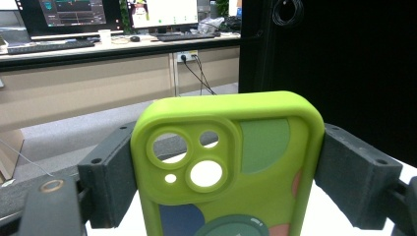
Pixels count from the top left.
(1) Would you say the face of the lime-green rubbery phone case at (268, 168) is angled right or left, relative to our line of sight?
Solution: right
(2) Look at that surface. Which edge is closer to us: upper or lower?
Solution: the upper edge
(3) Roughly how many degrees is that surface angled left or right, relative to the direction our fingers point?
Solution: 6 degrees right
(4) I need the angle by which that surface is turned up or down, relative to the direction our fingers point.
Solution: 2 degrees down
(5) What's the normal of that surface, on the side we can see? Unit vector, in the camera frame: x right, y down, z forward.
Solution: [0.11, 0.33, -0.94]
